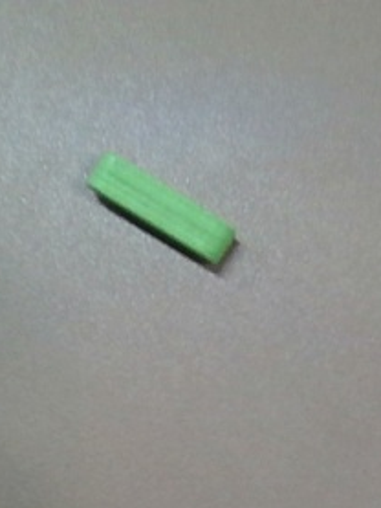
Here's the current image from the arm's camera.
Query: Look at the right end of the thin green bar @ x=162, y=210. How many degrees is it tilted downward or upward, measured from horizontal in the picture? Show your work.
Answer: Ends: right x=228, y=251; left x=93, y=167
Result: 32° downward.
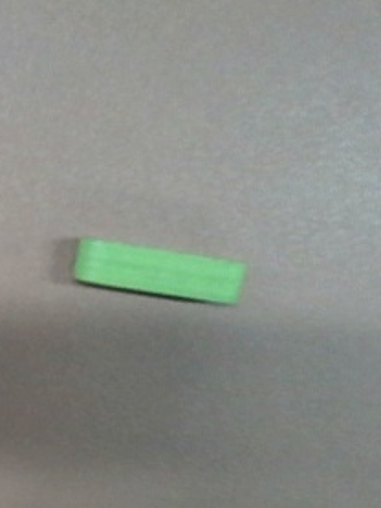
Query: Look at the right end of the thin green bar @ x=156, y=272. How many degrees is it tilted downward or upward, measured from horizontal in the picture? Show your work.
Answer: Ends: right x=242, y=285; left x=76, y=260
Result: 9° downward.
